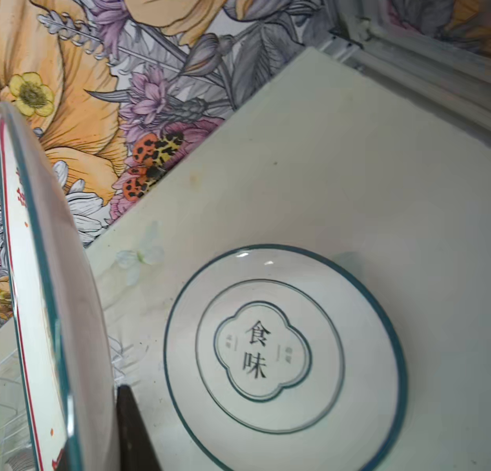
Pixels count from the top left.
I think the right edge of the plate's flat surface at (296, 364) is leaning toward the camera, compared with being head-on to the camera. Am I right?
Yes
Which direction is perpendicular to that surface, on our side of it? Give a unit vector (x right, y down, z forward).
x=-0.40, y=-0.40, z=-0.82
